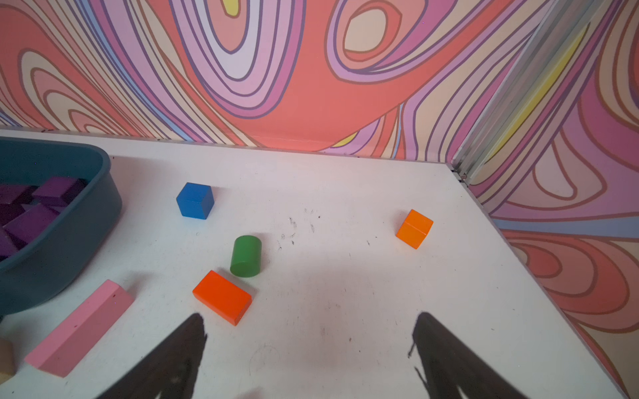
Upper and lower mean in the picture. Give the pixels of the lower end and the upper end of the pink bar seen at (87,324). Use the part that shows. (43,371) and (122,287)
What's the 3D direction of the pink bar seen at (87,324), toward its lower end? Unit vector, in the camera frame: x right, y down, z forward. [-0.32, 0.65, -0.69]
